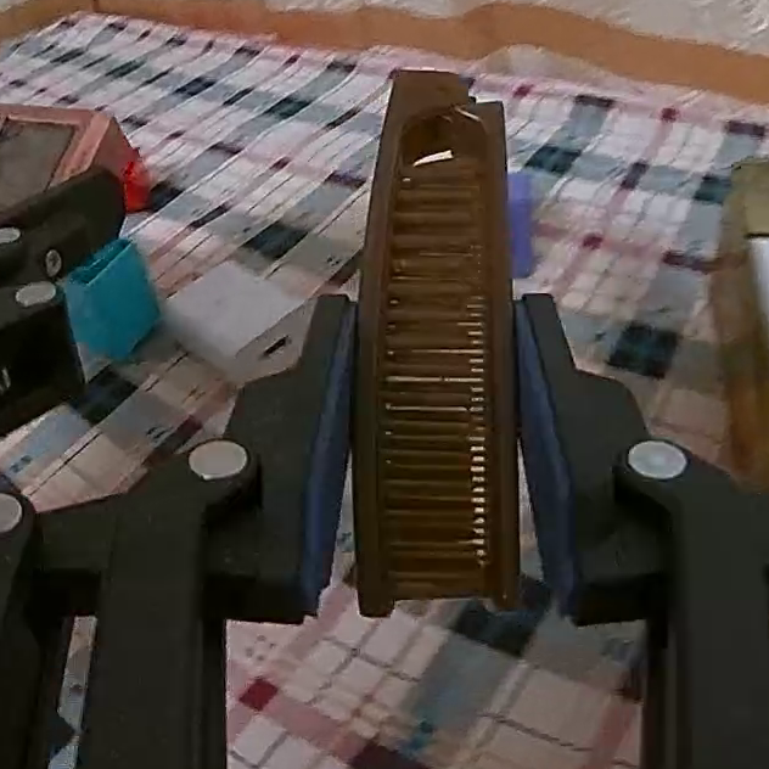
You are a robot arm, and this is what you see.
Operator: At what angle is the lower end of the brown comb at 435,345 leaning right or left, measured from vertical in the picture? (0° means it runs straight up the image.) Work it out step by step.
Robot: Ends: lower 426,616; upper 443,71
Result: 2° left.
